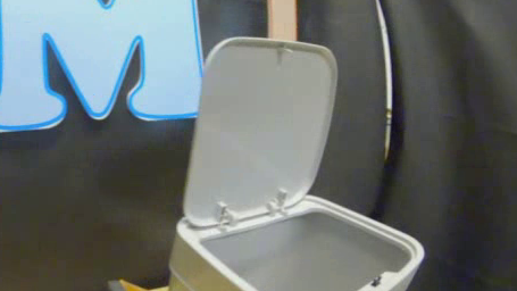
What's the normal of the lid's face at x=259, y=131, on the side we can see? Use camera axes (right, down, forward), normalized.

[0.70, 0.27, -0.66]

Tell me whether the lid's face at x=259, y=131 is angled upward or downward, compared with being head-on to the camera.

down

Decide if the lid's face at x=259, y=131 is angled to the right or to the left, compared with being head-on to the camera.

right

